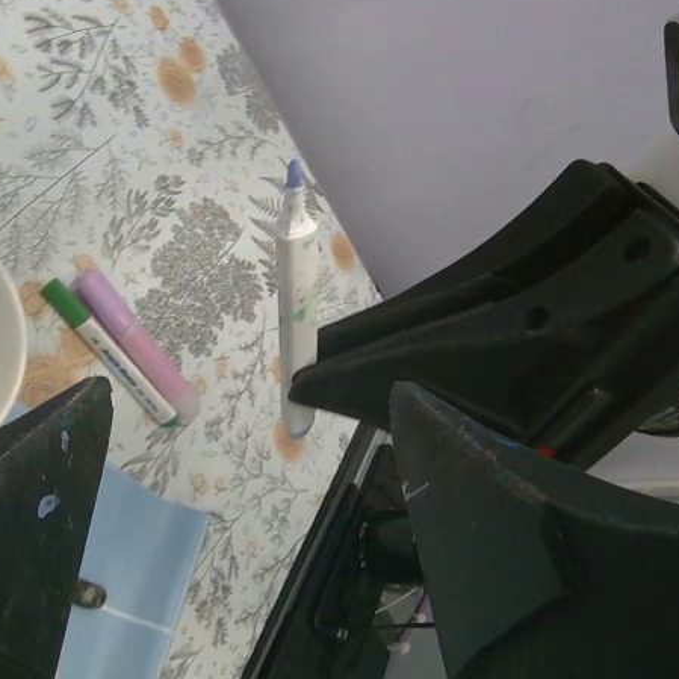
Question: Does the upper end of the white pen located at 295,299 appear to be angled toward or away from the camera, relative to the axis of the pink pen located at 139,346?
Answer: toward

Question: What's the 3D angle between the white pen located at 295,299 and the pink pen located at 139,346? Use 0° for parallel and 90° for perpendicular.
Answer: 32°

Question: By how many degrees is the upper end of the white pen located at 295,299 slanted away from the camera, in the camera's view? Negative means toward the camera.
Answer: -39

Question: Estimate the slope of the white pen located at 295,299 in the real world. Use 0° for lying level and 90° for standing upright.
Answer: 34°

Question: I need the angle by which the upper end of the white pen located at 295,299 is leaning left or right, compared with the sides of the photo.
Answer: right by 2°

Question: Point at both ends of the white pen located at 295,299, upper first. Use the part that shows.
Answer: 300,159 and 289,437

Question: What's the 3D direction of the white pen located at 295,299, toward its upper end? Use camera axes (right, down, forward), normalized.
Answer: (0.08, -0.76, -0.64)

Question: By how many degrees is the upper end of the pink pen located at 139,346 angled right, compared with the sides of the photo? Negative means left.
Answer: -39

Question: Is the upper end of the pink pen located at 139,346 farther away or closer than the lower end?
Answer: closer

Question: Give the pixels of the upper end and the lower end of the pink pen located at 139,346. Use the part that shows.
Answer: 81,273 and 196,416

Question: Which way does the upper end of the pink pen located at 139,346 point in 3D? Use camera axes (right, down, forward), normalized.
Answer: (-0.45, -0.74, -0.50)

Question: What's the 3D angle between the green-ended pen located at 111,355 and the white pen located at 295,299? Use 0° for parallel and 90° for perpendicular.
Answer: 34°

